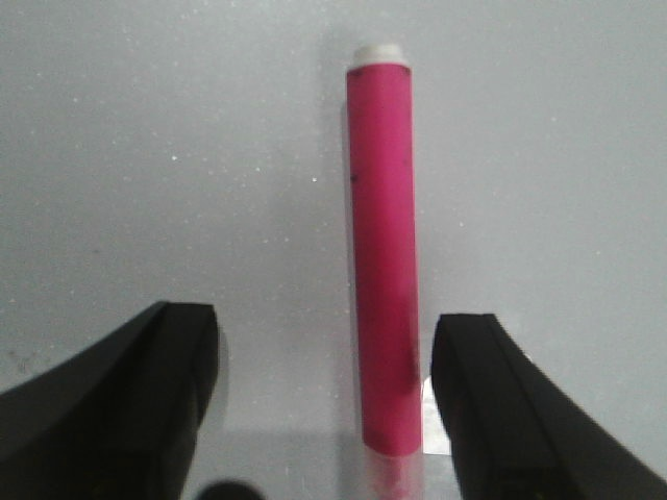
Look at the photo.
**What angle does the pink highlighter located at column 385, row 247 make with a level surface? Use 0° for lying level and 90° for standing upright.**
2 degrees.

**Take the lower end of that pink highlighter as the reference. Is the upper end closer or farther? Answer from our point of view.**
Closer.

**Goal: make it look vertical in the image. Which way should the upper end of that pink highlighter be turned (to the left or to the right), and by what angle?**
Turn it right by 3 degrees.

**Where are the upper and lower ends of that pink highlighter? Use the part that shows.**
column 376, row 45 and column 394, row 456

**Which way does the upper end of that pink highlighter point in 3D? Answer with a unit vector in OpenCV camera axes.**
x=-0.05, y=-0.99, z=-0.15

